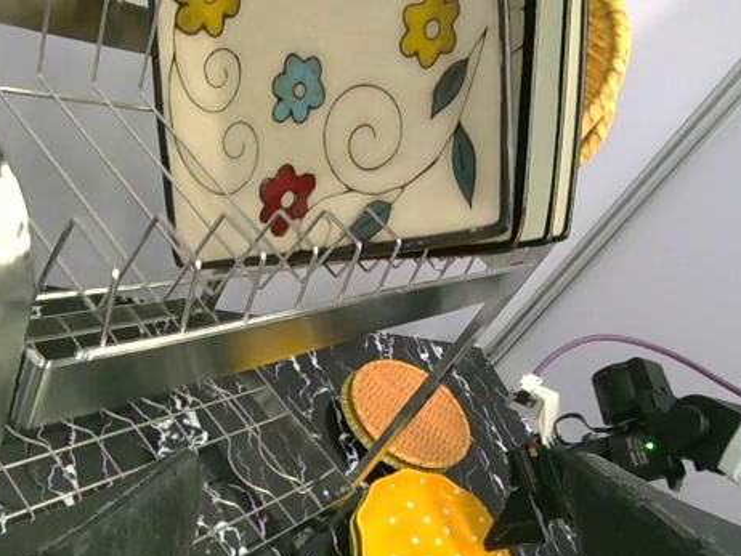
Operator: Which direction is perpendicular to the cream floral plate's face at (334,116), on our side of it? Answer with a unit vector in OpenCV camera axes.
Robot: [-0.51, -0.05, -0.86]
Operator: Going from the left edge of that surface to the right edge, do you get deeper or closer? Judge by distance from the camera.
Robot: Closer.
